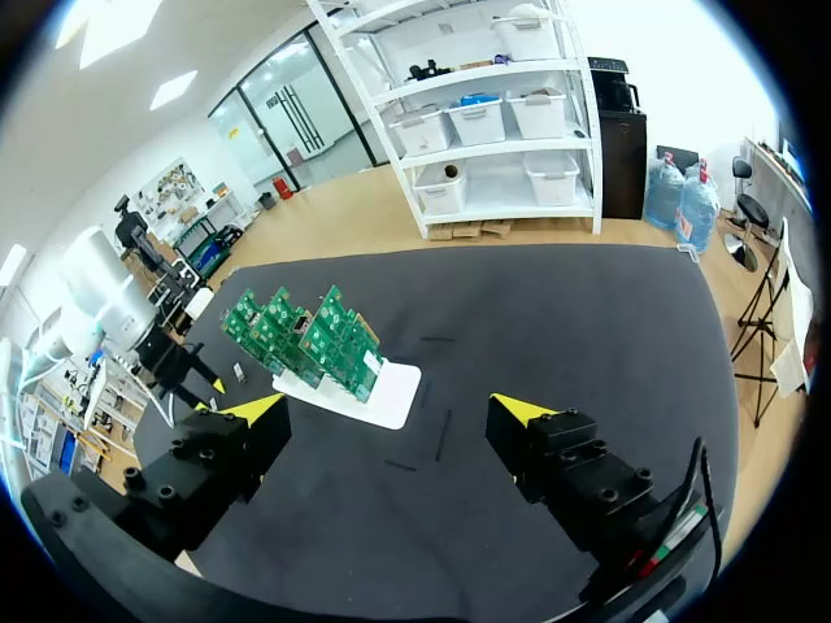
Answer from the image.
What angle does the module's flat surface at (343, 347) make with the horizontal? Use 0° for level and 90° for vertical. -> 88 deg
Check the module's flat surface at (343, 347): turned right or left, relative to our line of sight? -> right
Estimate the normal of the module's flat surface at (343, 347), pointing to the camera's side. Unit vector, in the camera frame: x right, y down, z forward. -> x=0.88, y=0.04, z=-0.47
